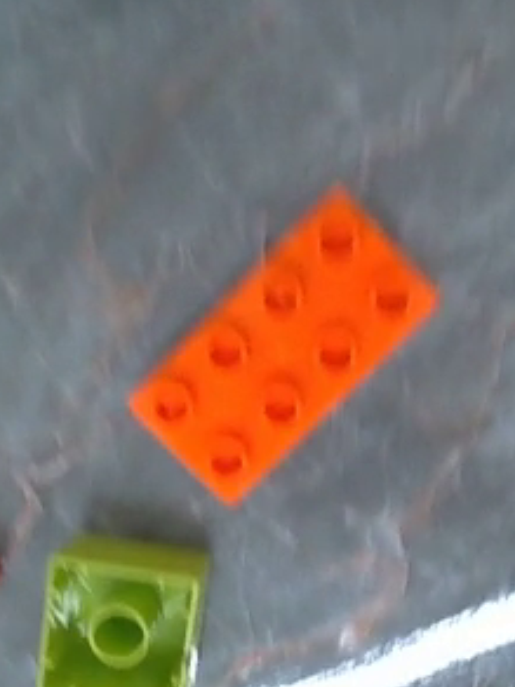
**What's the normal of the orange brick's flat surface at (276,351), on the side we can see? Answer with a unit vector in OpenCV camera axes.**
x=-0.13, y=0.03, z=-0.99

